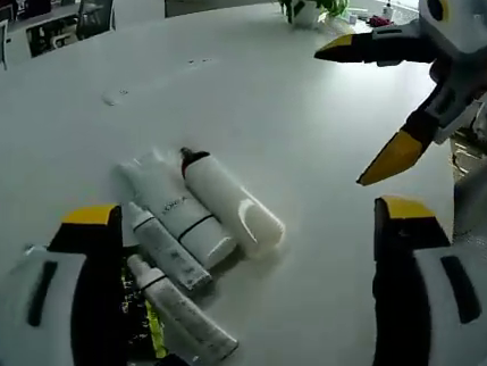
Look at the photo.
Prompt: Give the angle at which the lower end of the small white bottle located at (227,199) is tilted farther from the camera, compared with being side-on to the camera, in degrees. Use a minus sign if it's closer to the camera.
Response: -29

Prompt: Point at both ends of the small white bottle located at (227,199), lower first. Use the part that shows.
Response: (275,245) and (182,149)

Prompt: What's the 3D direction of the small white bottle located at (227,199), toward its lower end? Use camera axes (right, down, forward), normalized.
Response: x=0.65, y=0.61, z=-0.45

